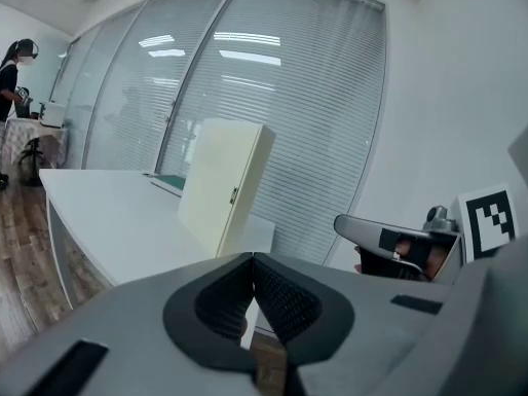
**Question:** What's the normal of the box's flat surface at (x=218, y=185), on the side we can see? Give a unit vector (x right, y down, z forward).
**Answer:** [-0.54, -0.03, -0.84]

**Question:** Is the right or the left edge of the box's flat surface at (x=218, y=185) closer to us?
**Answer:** right

